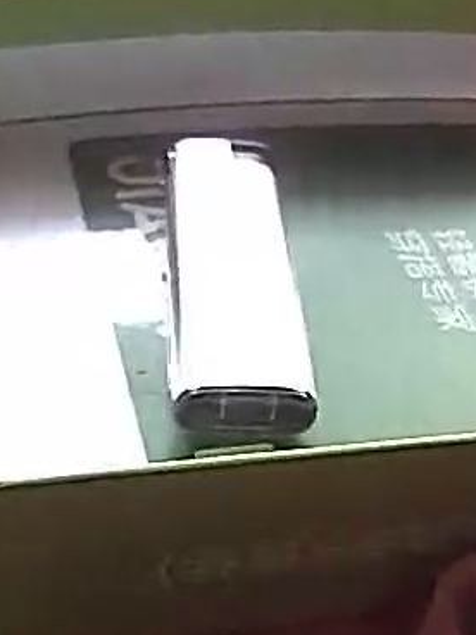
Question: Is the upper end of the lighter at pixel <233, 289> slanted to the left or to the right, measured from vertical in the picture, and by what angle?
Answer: 5° to the left

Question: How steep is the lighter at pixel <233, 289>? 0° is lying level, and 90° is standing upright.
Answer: 1°

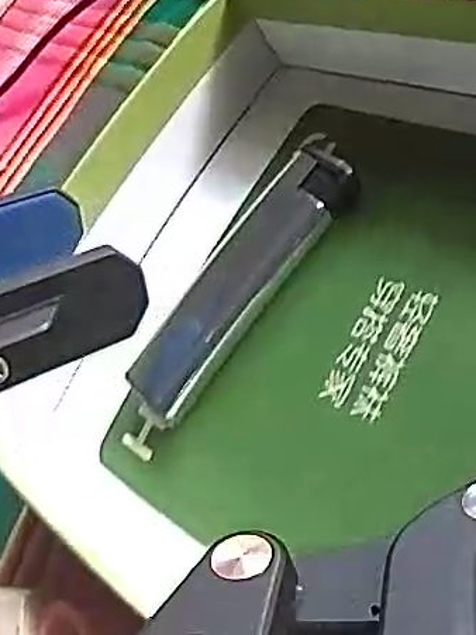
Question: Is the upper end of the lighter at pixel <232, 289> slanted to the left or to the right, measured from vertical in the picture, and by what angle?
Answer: 38° to the right

